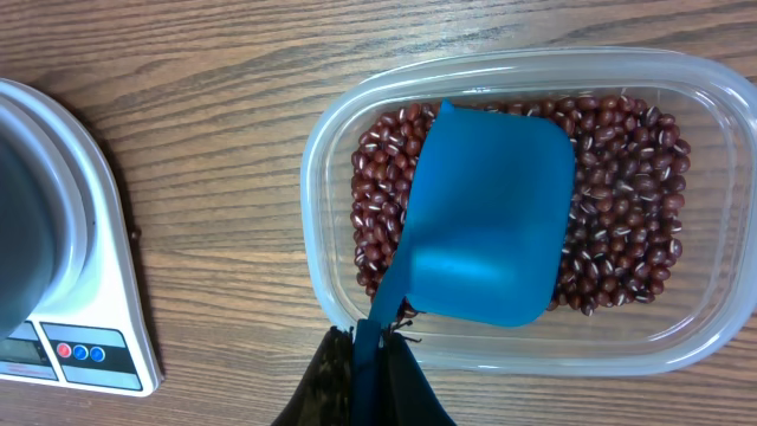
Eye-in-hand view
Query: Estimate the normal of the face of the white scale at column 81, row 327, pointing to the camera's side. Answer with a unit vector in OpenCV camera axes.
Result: (-0.17, 0.34, -0.93)
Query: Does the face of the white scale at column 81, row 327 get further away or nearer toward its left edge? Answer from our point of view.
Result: Further away.
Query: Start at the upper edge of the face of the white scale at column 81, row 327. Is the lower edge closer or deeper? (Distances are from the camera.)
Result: Deeper.
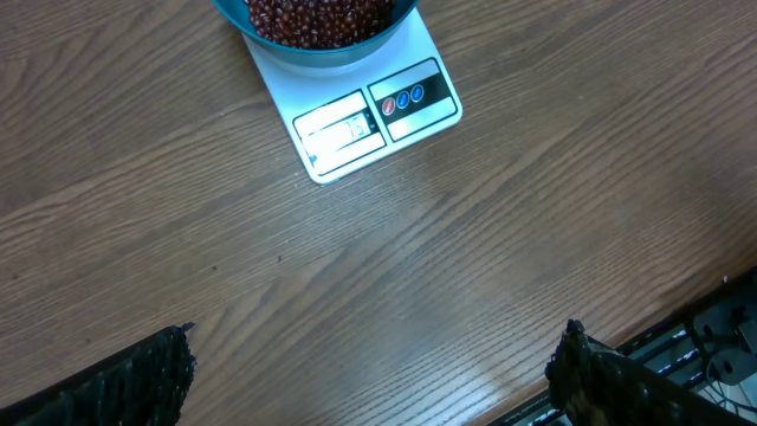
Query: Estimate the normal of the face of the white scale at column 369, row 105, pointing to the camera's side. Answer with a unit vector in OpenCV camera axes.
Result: (0.09, 0.02, -1.00)
